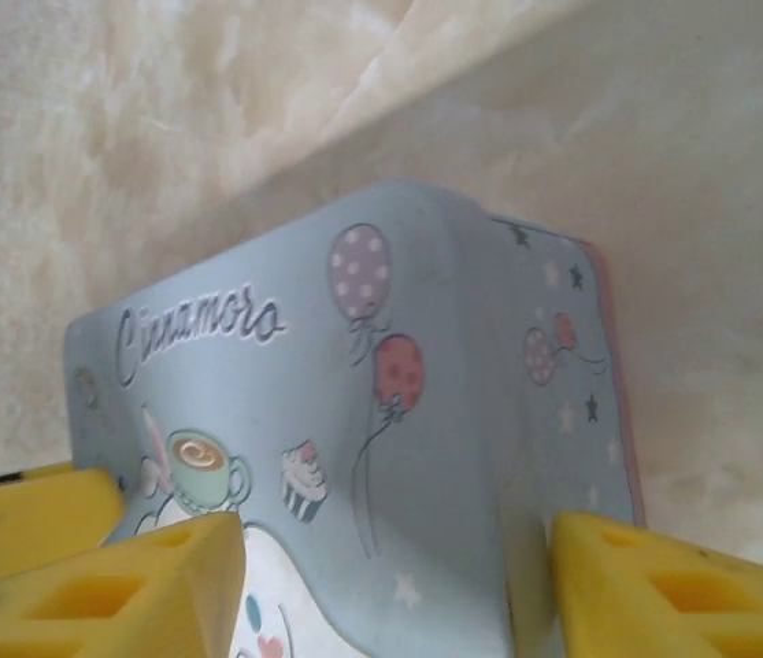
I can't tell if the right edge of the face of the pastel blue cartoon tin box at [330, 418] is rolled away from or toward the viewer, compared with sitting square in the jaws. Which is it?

toward

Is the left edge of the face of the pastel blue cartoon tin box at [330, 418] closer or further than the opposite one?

further

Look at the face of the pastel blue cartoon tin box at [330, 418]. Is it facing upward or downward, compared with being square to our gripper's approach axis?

up

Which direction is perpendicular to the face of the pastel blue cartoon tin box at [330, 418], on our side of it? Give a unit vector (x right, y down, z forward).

x=-0.67, y=0.04, z=-0.75

